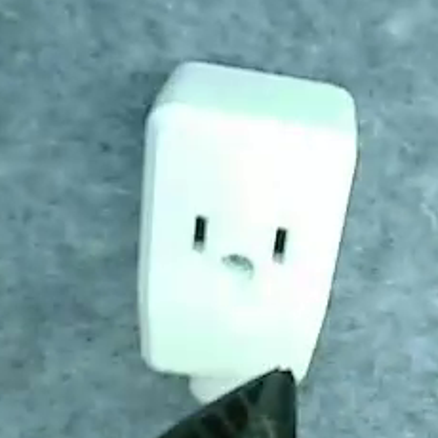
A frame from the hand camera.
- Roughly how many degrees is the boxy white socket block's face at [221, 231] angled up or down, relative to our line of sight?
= down by 32 deg
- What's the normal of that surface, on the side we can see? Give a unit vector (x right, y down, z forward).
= x=-0.17, y=0.51, z=-0.84
